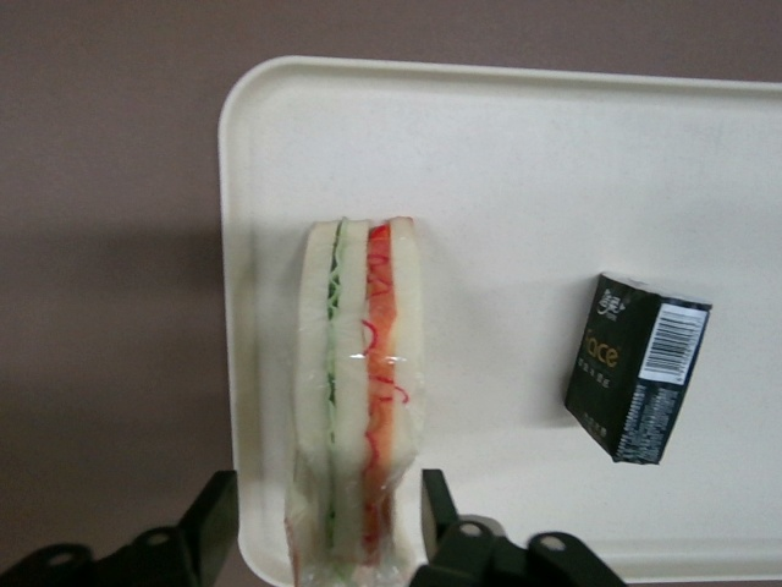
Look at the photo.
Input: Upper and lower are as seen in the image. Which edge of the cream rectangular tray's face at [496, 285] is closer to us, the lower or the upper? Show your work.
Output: Normal (right, down, forward): [0.06, 0.21, -0.98]
Result: the upper edge
